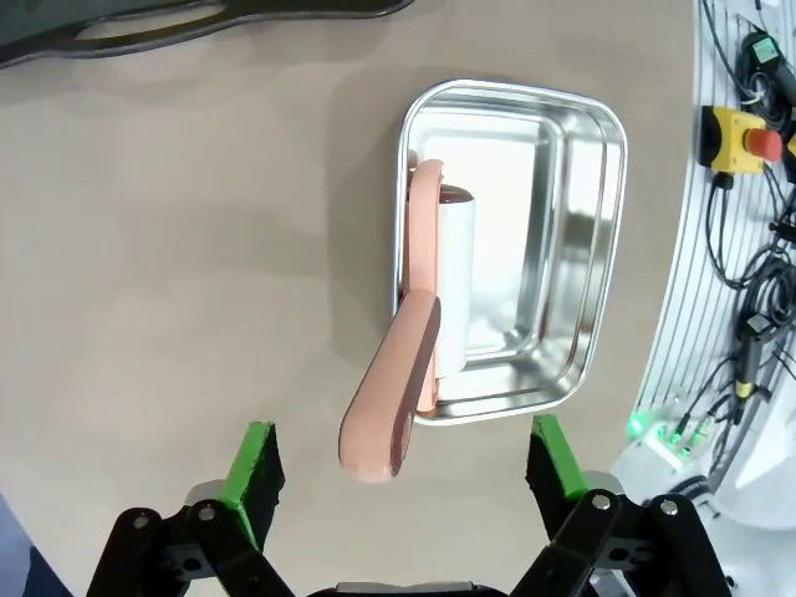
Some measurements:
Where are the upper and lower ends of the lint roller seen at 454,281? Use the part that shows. 457,185 and 450,378
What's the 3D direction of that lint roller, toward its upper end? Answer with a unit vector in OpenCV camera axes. x=-0.01, y=-0.92, z=-0.39
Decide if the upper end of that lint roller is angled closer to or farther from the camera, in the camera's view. Closer.
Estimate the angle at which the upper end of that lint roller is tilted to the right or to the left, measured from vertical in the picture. 2 degrees right.
